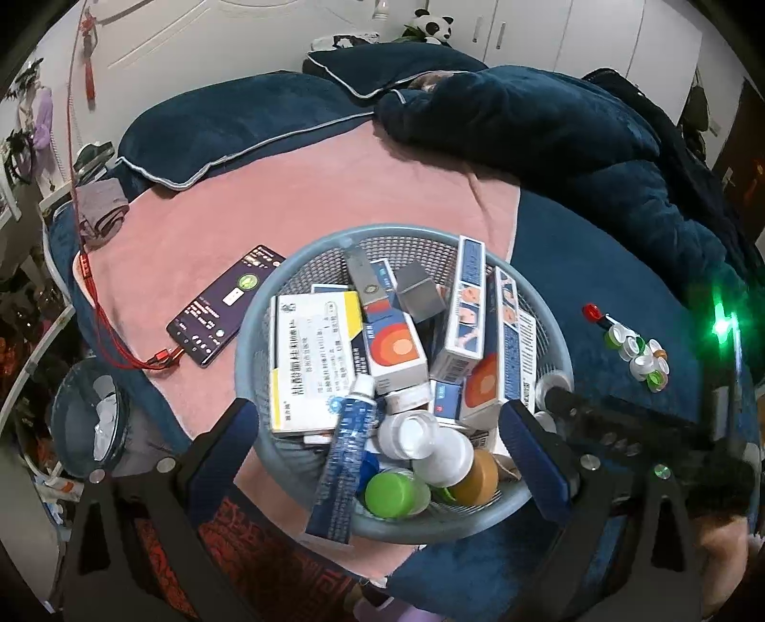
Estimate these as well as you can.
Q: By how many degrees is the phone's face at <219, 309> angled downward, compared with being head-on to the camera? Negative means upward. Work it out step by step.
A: Normal (right, down, forward): [0.20, -0.55, -0.81]
Result: -35
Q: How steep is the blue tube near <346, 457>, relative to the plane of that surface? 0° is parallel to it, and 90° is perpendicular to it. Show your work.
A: Ends: upper <366, 373>; lower <326, 540>
Axis, lower to upper (right, down, forward): [0.20, -0.81, 0.55]
Other normal: [0.20, -0.55, -0.81]
Result: 3 deg
